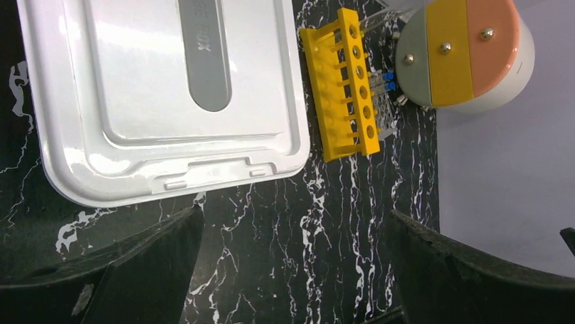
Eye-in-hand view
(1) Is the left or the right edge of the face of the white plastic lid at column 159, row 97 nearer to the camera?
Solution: Left
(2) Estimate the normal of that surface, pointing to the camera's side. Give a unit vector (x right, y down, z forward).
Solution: [0.66, -0.07, -0.75]
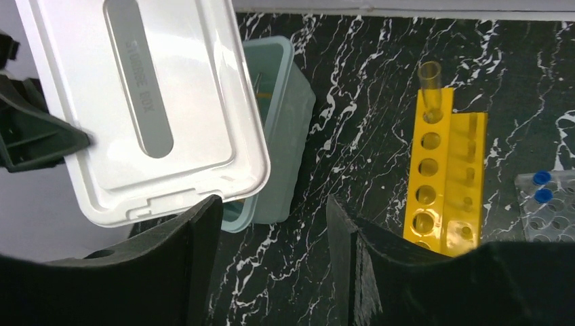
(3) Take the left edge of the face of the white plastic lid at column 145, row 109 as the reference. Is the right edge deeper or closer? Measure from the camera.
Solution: Closer
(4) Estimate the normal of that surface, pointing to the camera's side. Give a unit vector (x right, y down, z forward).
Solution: [-0.08, 0.10, -0.99]
